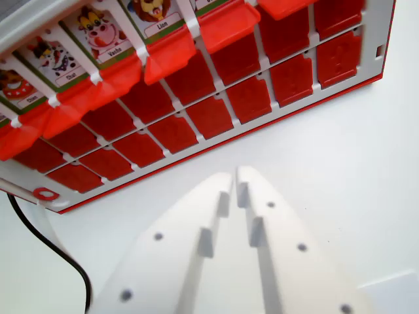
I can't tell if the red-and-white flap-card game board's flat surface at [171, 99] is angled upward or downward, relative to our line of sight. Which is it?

down

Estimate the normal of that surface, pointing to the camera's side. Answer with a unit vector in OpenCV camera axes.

[0.17, 0.74, -0.65]

